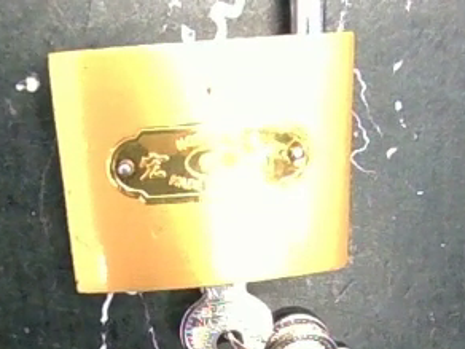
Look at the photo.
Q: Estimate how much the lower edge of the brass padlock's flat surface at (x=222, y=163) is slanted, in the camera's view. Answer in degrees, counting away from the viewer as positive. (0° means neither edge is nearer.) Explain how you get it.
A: Normal (right, down, forward): [0.19, 0.12, -0.97]
Result: 6
